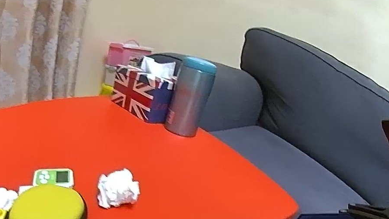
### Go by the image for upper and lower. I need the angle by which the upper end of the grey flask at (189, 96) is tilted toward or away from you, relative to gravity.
Away from me by 1°.

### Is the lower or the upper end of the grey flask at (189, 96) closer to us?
The upper end.

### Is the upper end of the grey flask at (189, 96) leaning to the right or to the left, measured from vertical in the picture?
To the right.

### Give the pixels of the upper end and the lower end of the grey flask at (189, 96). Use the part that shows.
(201, 59) and (178, 135)

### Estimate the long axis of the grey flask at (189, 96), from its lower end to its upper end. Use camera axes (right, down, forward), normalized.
x=0.30, y=-0.93, z=-0.21

